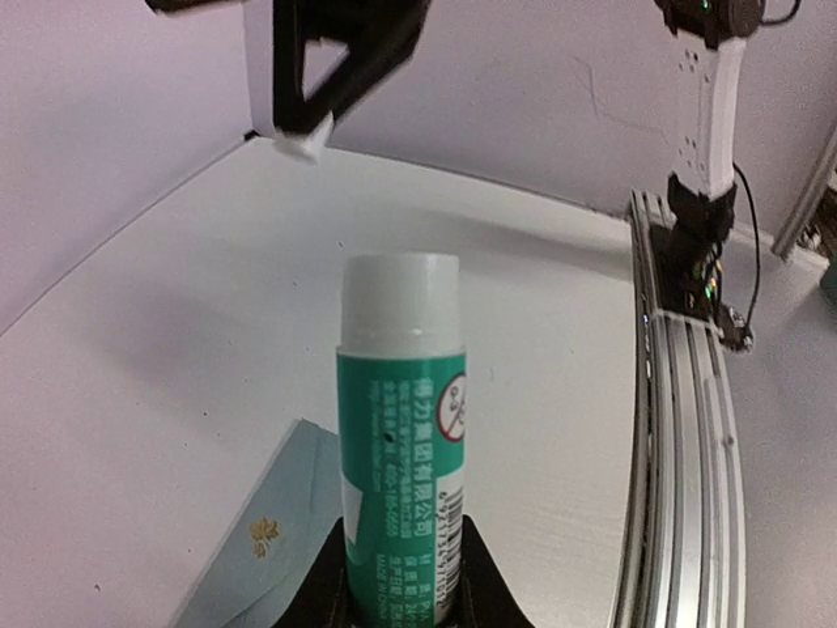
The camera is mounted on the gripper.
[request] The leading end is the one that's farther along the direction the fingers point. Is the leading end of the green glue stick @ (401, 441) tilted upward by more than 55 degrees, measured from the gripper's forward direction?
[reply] Yes.
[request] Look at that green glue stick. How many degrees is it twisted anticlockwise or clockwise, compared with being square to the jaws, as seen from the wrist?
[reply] 0 degrees.
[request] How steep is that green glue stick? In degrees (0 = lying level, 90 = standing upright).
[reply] 46 degrees.
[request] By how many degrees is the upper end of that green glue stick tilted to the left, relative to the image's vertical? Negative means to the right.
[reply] 0
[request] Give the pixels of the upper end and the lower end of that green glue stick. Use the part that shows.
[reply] (400, 254) and (402, 627)
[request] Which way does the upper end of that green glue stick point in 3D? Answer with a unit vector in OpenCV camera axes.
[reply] (0.00, -1.00, -0.02)
